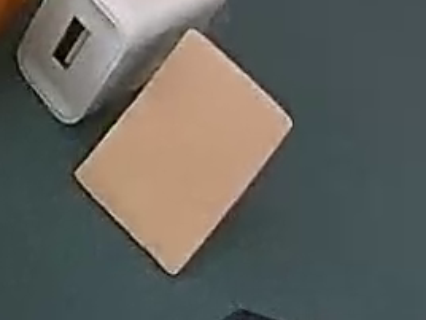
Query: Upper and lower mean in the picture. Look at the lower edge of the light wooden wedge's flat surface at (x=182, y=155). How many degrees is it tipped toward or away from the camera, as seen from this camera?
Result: 7° toward.
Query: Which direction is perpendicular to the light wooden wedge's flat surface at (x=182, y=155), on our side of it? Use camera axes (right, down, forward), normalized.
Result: (0.14, -0.11, -0.98)
